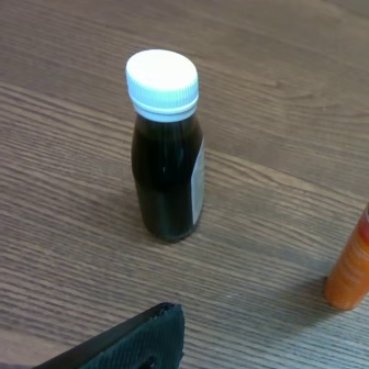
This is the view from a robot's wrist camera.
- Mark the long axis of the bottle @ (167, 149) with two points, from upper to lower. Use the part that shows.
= (159, 50) and (176, 241)
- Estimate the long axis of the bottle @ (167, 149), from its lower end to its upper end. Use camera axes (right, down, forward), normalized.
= (-0.03, -0.76, -0.65)
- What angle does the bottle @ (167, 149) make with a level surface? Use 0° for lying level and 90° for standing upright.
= 81 degrees
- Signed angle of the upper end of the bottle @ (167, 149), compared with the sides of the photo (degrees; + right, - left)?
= -5
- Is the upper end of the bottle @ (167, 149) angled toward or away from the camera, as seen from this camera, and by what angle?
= toward by 38 degrees
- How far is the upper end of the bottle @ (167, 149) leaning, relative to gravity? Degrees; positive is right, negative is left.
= 1
